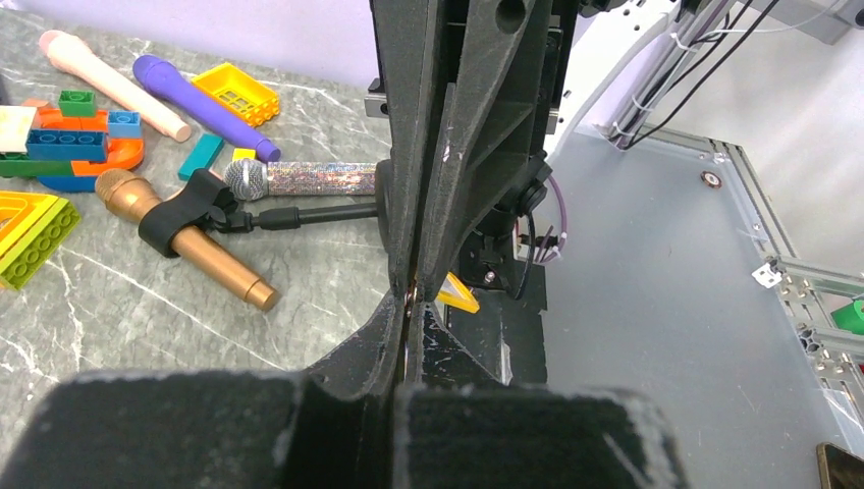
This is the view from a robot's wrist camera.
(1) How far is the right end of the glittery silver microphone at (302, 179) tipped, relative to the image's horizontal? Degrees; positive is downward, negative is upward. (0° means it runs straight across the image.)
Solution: 2
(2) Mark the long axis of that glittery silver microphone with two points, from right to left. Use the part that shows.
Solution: (375, 181) and (223, 177)
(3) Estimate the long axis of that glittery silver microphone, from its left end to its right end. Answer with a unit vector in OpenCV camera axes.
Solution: x=0.93, y=-0.02, z=0.37
